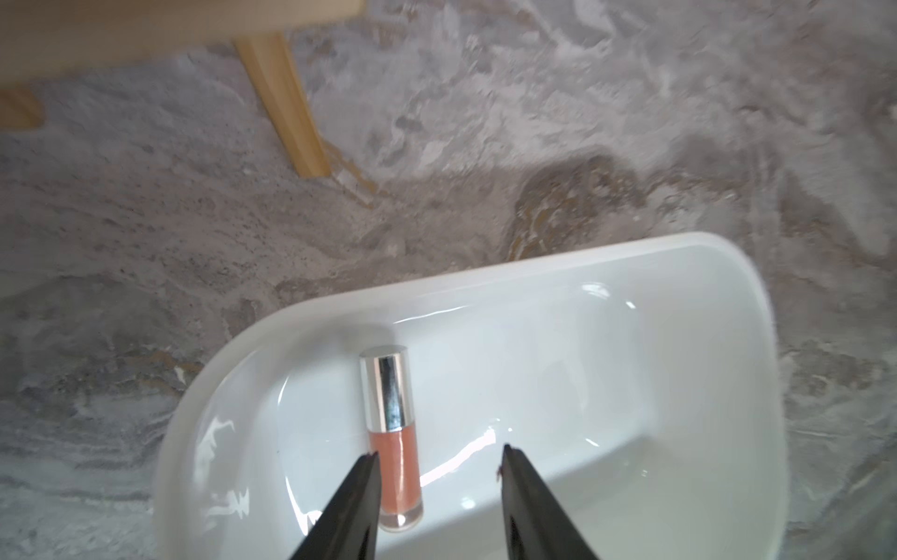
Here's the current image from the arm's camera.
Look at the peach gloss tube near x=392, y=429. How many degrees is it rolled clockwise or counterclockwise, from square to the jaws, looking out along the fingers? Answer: Counterclockwise by 10°.
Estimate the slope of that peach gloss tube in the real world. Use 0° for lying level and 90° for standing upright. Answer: 3°.
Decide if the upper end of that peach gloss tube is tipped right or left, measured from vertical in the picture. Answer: Left.
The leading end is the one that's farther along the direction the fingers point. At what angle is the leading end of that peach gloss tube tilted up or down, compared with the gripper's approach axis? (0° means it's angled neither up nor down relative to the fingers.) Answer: Up by 63°.
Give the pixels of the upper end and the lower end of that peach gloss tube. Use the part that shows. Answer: x=380, y=346 and x=407, y=529
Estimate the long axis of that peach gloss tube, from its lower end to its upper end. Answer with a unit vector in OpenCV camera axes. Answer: (-0.16, -0.99, 0.02)
